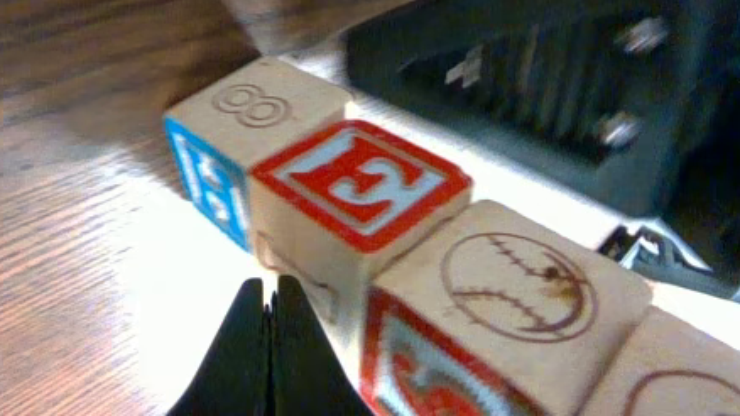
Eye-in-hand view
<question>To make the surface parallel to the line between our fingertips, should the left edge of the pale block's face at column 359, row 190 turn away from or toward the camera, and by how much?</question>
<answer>Turn it 6 degrees toward the camera</answer>
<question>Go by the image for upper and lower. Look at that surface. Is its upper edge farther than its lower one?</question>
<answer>Yes</answer>
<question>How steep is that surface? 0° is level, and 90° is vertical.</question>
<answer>87 degrees</answer>
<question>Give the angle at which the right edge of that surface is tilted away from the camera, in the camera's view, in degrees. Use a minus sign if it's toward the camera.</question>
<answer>0</answer>
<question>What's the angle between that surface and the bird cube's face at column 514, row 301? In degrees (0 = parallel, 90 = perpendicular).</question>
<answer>1 degree</answer>
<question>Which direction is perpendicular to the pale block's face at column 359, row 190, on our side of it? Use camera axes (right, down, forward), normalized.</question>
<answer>[0.01, -0.70, -0.72]</answer>
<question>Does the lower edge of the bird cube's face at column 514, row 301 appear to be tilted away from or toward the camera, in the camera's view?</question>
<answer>Toward the camera</answer>
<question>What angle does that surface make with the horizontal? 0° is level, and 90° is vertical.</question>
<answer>87 degrees</answer>
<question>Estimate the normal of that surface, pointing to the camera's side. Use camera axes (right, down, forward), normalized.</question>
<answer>[0.02, -0.71, -0.70]</answer>
